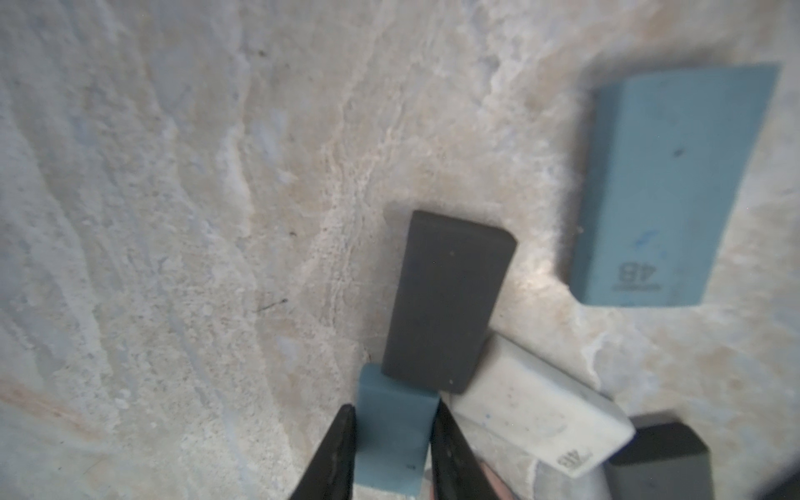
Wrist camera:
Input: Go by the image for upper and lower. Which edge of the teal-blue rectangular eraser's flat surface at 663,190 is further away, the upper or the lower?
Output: lower
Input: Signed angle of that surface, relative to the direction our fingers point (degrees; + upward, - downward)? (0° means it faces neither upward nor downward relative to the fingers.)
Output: 5
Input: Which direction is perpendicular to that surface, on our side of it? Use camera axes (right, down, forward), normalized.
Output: [-0.12, 0.35, -0.93]
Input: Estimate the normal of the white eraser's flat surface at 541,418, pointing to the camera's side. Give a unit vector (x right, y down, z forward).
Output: [-0.13, 0.37, -0.92]
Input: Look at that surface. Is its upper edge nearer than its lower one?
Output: yes
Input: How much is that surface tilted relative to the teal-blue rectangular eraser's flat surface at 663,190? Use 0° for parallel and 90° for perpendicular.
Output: 1°
